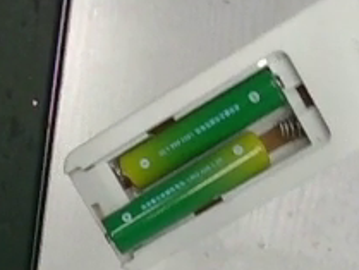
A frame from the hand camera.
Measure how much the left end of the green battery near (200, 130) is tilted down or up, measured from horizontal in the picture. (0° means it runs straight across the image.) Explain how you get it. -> Ends: left (124, 177); right (279, 82)
Result: 31 degrees down.
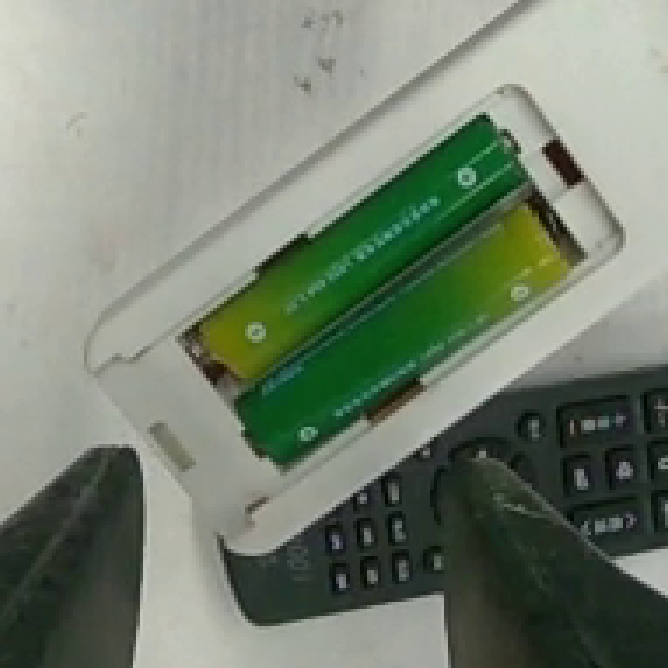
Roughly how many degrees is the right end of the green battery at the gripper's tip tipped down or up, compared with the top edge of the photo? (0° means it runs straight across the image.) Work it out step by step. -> Ends: right (511, 143); left (213, 361)
Result: 36 degrees up.
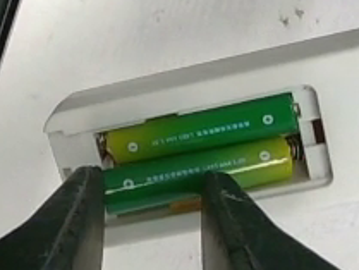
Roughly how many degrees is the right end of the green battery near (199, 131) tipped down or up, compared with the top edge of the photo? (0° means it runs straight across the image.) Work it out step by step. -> Ends: right (296, 113); left (103, 148)
Result: 11 degrees up.
